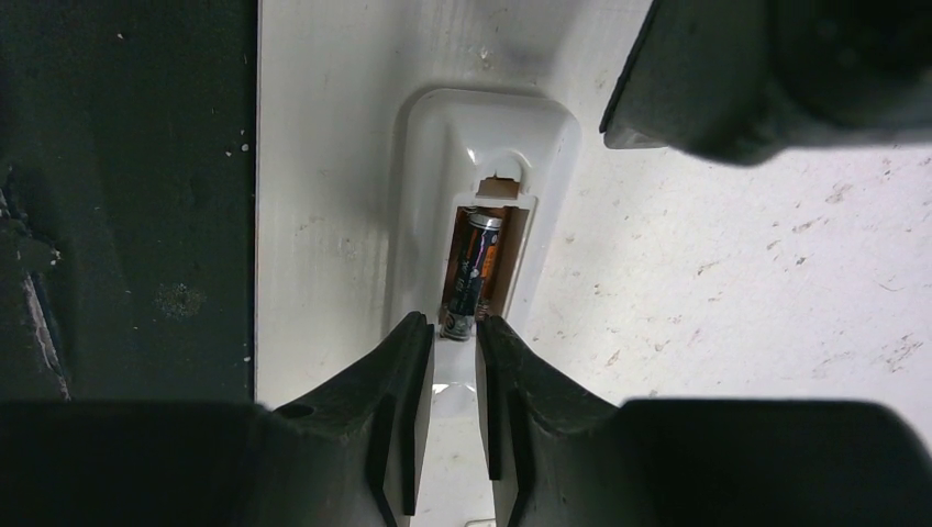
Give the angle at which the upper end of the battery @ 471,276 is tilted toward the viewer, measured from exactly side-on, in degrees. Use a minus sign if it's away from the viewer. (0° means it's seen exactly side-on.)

29

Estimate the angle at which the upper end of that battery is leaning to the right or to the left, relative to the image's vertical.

To the right by 15 degrees

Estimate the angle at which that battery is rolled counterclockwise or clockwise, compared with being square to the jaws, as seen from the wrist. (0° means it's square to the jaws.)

Clockwise by 14 degrees

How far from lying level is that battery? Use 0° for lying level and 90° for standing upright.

7 degrees

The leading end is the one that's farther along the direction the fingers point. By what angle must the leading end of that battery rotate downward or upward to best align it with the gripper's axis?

Turn it downward by 68 degrees

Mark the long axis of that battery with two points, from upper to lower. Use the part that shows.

488,213 and 453,340

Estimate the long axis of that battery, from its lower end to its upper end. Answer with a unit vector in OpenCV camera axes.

(0.23, -0.86, -0.45)

